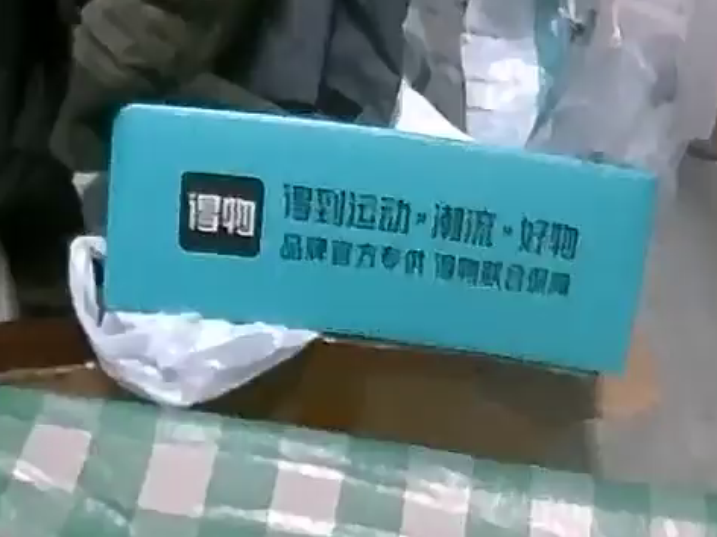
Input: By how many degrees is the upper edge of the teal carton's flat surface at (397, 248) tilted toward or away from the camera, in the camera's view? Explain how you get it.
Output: Normal (right, down, forward): (0.02, 0.26, -0.97)
Result: 14° toward
